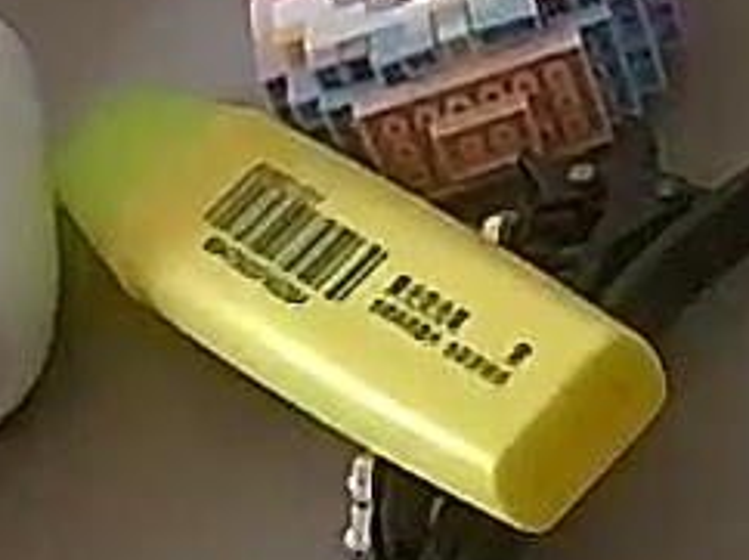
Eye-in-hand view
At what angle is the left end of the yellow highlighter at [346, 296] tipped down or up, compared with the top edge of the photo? Up by 32°
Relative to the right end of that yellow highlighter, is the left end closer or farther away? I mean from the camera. Farther away
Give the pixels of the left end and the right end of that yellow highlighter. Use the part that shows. [71, 123] and [626, 466]
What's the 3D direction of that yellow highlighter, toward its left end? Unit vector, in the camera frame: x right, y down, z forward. [-0.58, -0.34, 0.74]
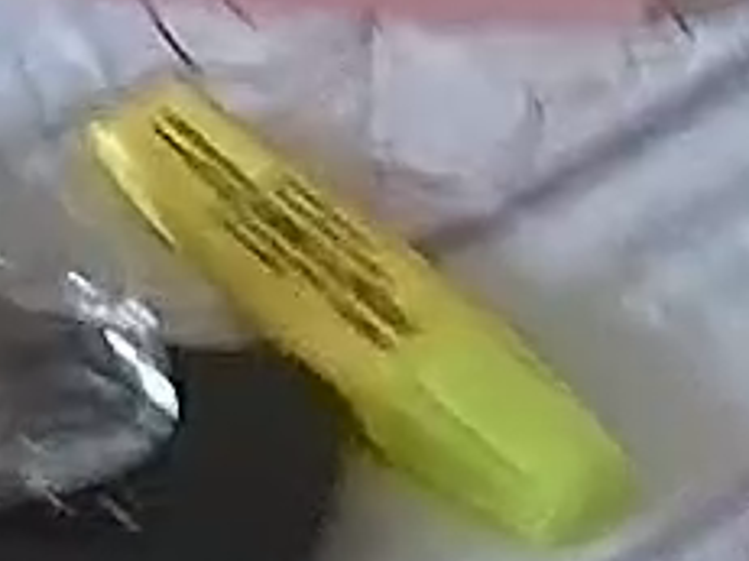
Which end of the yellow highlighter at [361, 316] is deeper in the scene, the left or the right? Left
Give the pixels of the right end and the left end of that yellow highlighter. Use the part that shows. [605, 530] and [123, 93]
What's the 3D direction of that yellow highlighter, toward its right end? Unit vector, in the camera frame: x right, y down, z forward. [0.62, 0.57, -0.54]
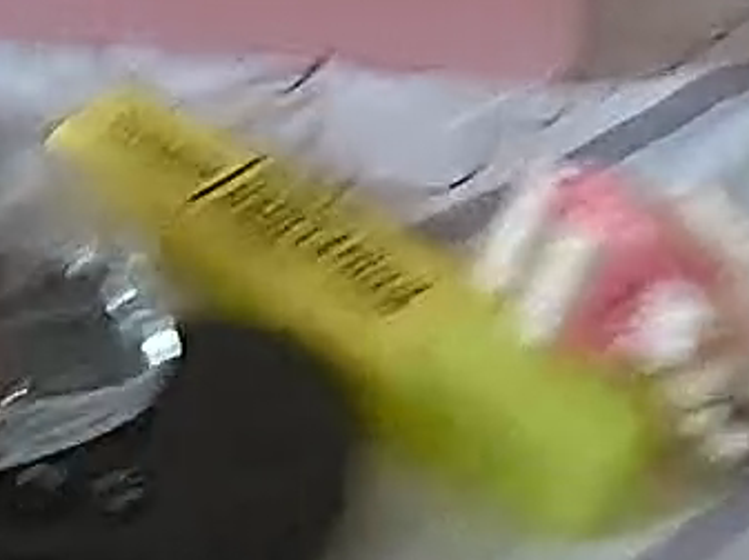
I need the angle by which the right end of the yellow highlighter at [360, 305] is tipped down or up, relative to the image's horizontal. Down by 36°
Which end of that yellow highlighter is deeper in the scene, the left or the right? Left
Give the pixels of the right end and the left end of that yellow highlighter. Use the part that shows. [639, 516] and [69, 108]
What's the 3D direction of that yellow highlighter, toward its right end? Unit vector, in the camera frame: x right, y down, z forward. [0.72, 0.48, -0.50]
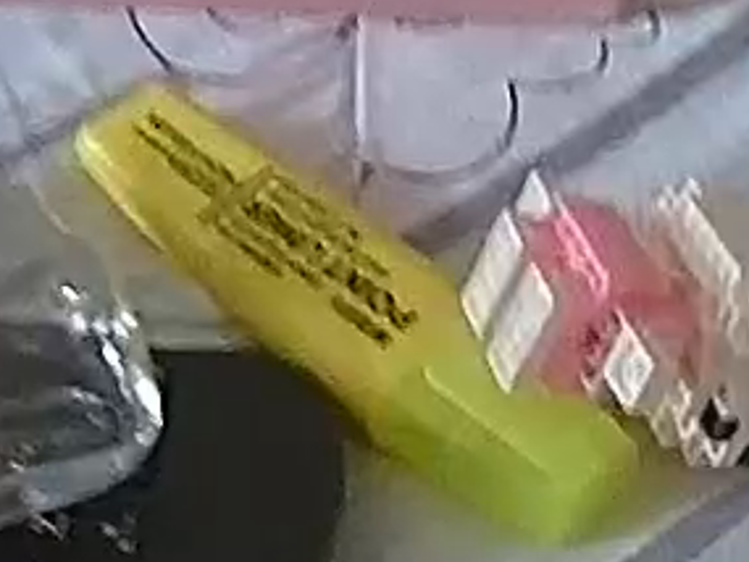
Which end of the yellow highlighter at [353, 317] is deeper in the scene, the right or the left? Left
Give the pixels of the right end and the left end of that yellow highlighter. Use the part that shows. [600, 533] and [111, 93]
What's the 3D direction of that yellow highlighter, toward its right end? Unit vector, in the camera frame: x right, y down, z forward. [0.64, 0.56, -0.52]
